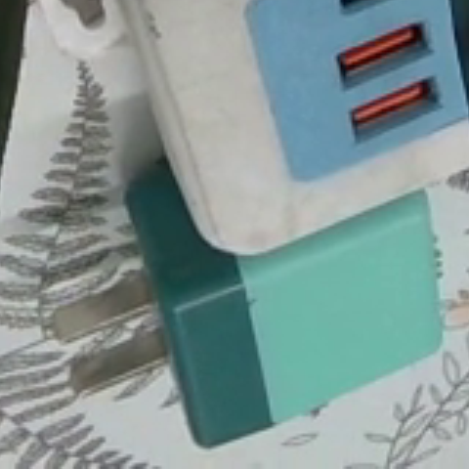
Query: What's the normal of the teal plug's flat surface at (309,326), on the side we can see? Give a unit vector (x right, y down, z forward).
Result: (0.32, 0.67, -0.67)
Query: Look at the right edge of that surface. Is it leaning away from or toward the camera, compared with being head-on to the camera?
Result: Away
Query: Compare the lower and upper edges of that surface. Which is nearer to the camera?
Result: Upper
